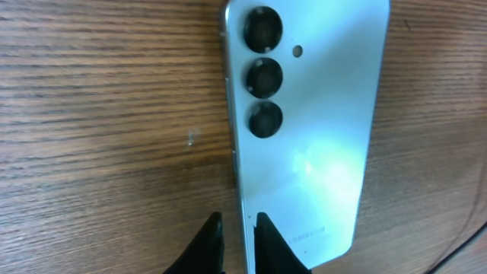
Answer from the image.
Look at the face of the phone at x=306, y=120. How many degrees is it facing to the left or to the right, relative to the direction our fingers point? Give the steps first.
Normal (right, down, forward): x=0.35, y=0.37, z=-0.86
Fingers: x=0.00, y=-0.44, z=0.90
Result: right by 21°
